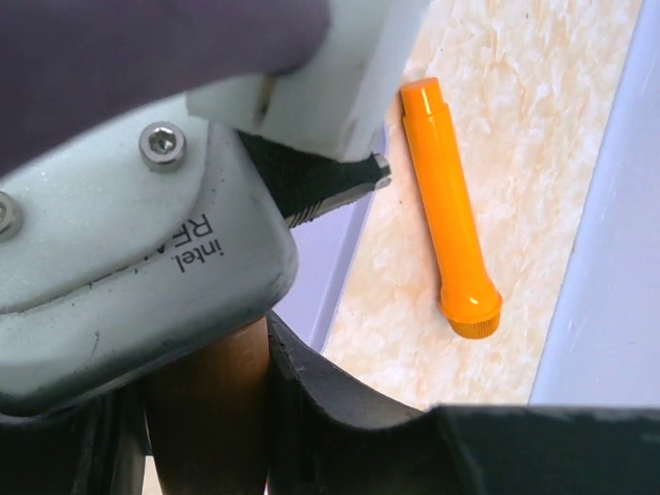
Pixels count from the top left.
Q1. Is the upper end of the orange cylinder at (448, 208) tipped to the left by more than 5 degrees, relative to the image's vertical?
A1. yes

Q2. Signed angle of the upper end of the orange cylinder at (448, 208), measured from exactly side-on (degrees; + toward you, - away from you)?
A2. 30

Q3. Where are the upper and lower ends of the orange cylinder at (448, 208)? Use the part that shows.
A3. (416, 81) and (480, 338)

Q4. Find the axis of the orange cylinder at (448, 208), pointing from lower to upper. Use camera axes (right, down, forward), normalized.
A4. (-0.31, -0.82, -0.48)

